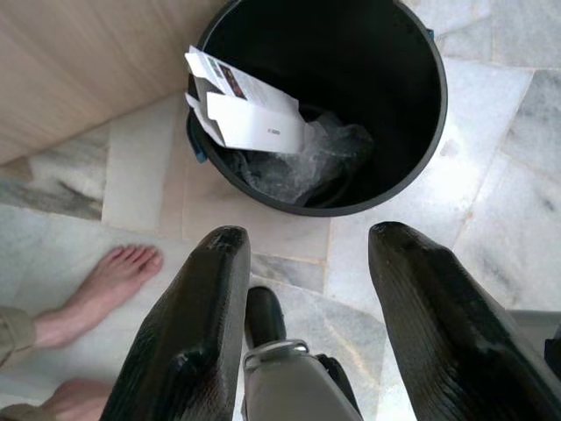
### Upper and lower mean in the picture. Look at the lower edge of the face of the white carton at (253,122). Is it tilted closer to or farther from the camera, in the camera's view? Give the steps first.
Normal (right, down, forward): (0.87, 0.23, -0.43)
Result: Farther from the camera

